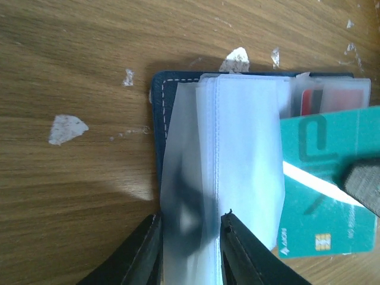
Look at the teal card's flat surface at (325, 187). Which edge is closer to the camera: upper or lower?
The upper edge
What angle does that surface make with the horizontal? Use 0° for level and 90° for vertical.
36°
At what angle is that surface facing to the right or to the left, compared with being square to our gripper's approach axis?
2° to the left
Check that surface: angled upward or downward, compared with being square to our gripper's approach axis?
Upward
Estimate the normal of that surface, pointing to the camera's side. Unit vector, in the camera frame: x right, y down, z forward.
x=-0.04, y=0.28, z=-0.96
